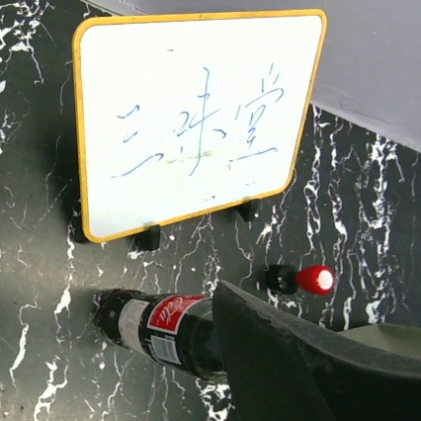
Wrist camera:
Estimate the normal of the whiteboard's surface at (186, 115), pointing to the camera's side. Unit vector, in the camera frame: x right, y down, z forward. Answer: [0.64, 0.39, -0.66]
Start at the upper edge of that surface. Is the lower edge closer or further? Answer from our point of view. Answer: Further
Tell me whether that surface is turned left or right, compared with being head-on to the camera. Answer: Right
